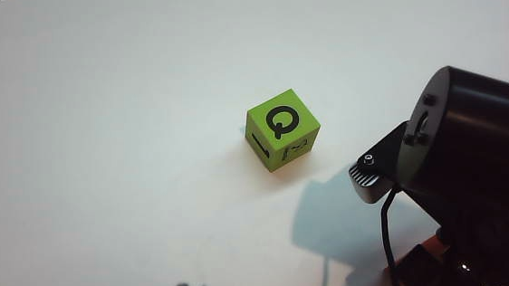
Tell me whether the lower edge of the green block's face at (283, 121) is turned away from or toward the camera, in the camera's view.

toward the camera

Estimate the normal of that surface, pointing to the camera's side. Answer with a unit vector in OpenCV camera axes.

(0.04, -0.44, -0.90)

